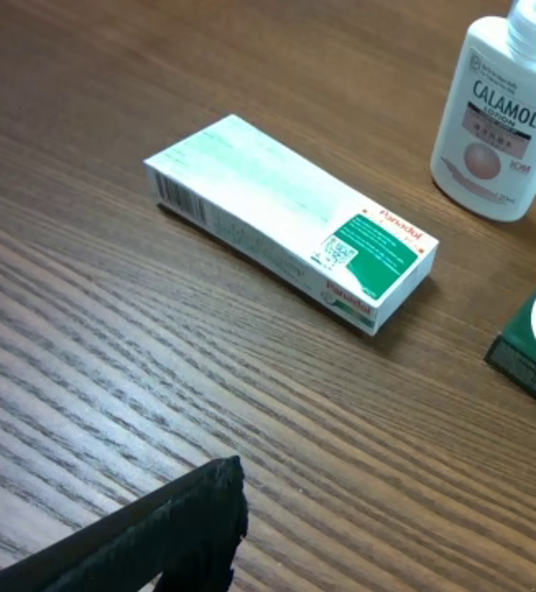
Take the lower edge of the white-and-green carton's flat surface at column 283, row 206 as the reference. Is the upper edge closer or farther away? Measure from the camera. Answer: Farther away
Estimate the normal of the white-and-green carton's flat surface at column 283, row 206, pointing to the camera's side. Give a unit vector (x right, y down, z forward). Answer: [-0.07, -0.59, -0.81]
